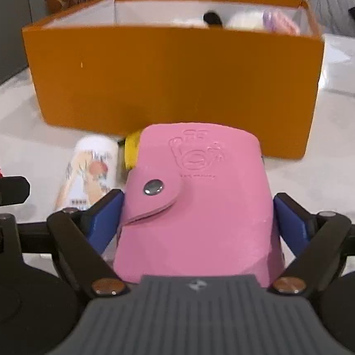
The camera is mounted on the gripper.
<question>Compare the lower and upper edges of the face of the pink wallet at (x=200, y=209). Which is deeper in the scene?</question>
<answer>The upper edge</answer>
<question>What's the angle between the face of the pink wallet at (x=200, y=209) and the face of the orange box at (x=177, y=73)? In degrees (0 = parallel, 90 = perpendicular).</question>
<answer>82°</answer>
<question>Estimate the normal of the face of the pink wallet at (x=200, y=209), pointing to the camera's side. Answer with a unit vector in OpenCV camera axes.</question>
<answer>[-0.02, -0.63, -0.78]</answer>
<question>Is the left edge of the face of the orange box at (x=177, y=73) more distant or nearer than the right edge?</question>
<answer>More distant</answer>
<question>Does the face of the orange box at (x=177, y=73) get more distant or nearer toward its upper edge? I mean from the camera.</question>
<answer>Nearer</answer>
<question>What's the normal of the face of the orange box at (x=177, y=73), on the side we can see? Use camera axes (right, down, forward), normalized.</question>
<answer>[-0.30, 0.65, -0.69]</answer>
